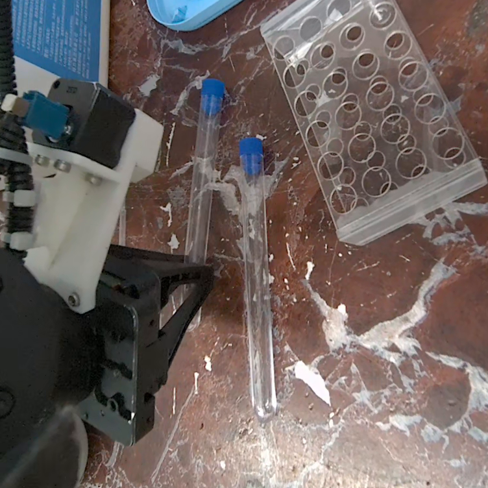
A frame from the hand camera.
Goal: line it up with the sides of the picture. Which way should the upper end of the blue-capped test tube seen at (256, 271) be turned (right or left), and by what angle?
turn it 3 degrees right
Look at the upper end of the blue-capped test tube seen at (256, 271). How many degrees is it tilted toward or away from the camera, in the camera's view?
3 degrees away
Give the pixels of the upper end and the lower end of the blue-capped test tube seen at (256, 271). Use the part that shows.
(250, 137) and (263, 420)
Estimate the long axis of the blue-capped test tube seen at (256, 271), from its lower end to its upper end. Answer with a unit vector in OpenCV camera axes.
(-0.05, -0.99, 0.10)
